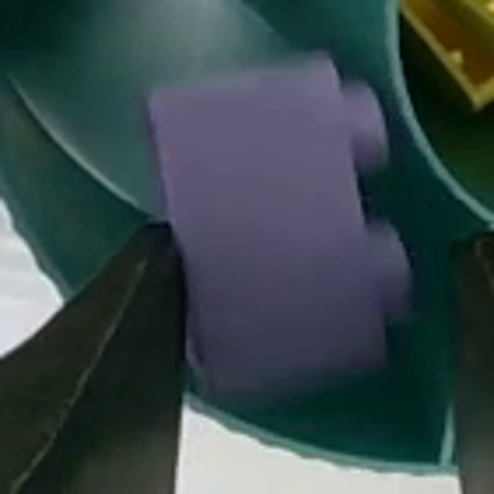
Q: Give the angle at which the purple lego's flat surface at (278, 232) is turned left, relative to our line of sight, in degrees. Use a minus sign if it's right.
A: -6
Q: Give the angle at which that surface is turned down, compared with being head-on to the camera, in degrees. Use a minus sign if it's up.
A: 11
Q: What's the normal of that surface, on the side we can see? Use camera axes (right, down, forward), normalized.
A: (0.08, 0.20, -0.98)
